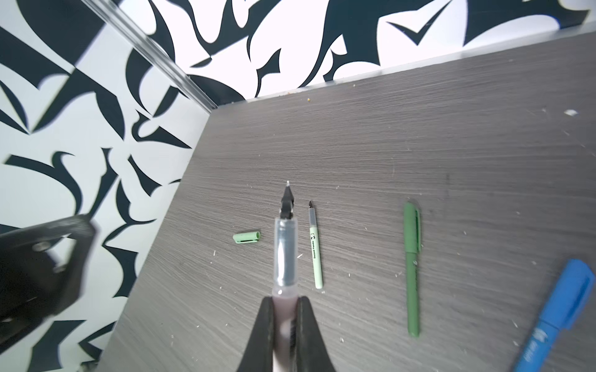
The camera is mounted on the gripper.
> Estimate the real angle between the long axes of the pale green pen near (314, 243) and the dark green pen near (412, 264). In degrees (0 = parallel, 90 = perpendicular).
16°
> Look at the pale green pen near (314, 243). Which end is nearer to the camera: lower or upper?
lower
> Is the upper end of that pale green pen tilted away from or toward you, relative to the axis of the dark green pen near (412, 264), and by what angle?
away by 7°
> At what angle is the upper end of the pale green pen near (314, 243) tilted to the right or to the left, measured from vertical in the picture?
left by 6°
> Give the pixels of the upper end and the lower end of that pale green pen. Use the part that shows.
(310, 201) and (319, 289)
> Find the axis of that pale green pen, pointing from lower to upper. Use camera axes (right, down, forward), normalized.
(-0.07, -0.87, 0.48)
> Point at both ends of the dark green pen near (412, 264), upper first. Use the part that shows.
(412, 202) and (412, 336)
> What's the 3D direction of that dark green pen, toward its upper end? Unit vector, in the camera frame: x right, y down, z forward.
(0.18, -0.92, 0.36)
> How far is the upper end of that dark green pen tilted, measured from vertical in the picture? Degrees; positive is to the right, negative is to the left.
0
